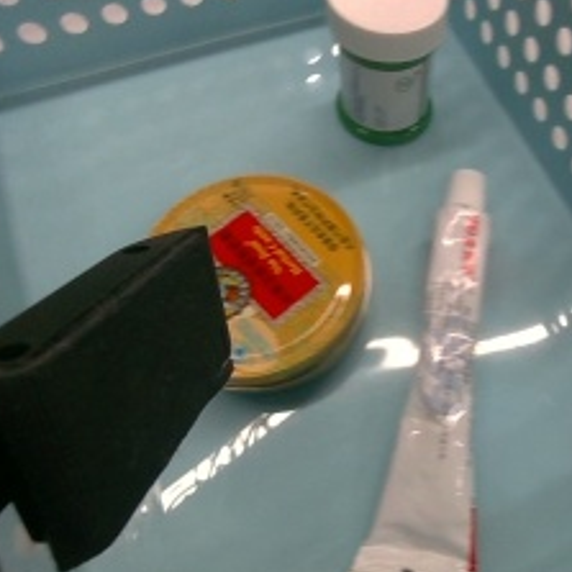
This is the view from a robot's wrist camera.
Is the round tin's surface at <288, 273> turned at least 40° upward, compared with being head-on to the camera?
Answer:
No.
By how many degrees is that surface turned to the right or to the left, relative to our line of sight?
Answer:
12° left.
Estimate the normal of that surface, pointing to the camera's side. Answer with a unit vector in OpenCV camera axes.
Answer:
[-0.20, -0.40, -0.89]
